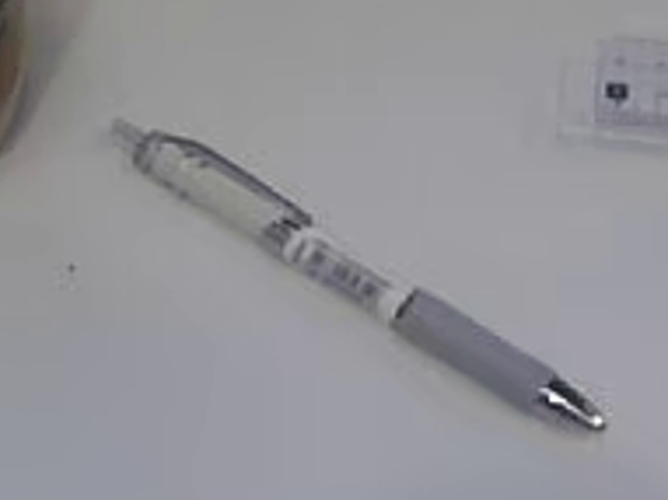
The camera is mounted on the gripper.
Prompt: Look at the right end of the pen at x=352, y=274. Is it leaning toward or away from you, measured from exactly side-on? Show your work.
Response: Ends: right x=599, y=432; left x=117, y=122
Axis, left to right (right, down, forward): [0.79, 0.53, -0.30]
Result: Toward

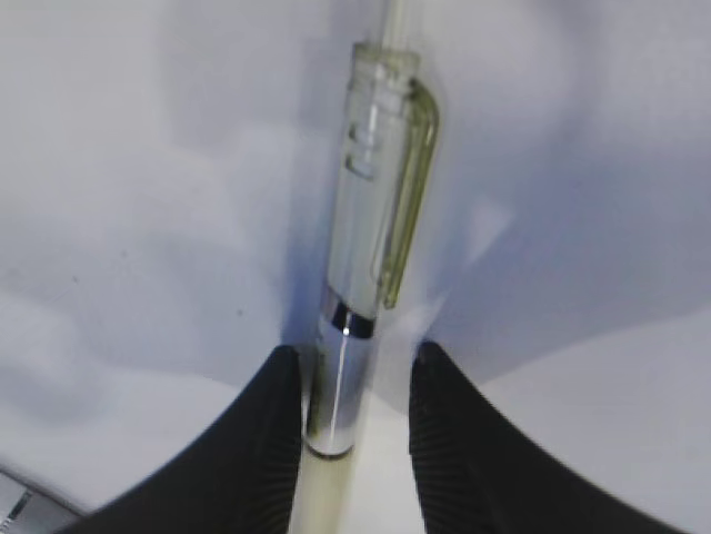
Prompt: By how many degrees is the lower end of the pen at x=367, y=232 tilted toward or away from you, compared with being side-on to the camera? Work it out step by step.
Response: Ends: lower x=326, y=457; upper x=410, y=2
Axis, upper to lower (right, down, forward): [-0.16, 0.87, 0.47]
Result: 29 degrees away

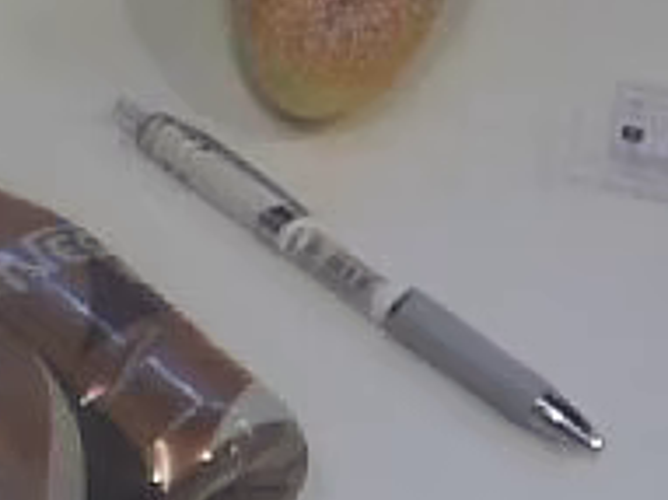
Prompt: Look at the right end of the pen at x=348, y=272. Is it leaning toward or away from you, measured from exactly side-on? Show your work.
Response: Ends: right x=596, y=452; left x=118, y=105
Axis, left to right (right, down, forward): [0.74, 0.58, -0.33]
Result: Toward

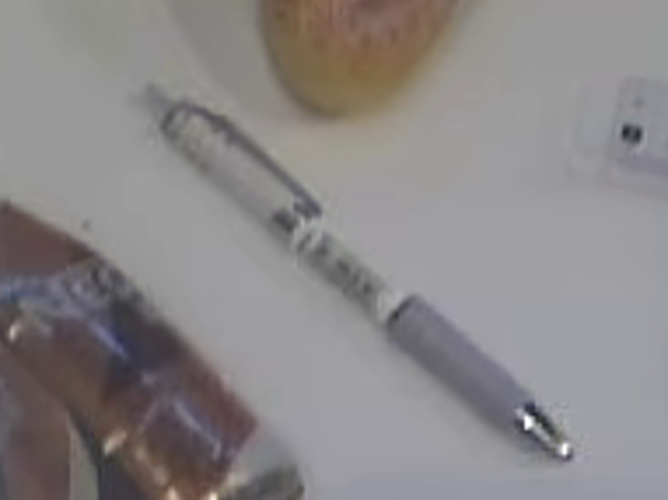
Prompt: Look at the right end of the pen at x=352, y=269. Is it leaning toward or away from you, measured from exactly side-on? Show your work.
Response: Ends: right x=565, y=462; left x=150, y=86
Axis, left to right (right, down, forward): [0.70, 0.66, -0.27]
Result: Toward

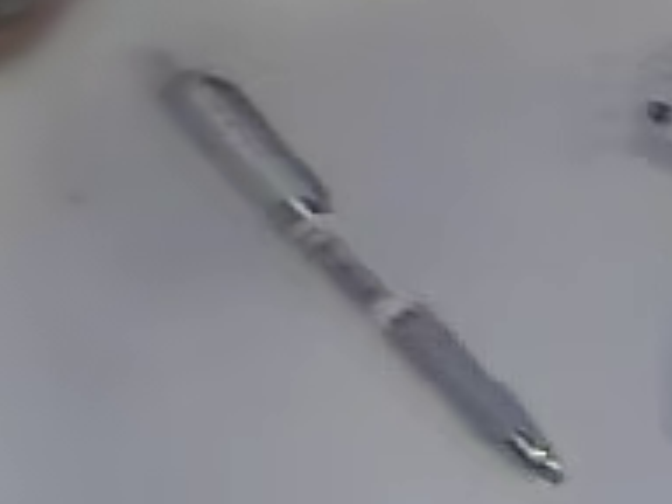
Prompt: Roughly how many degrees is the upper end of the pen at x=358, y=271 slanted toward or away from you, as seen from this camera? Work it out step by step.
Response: Ends: upper x=175, y=73; lower x=554, y=483
Axis, lower to upper (right, down, forward): [-0.66, -0.75, 0.04]
Result: 1 degree away

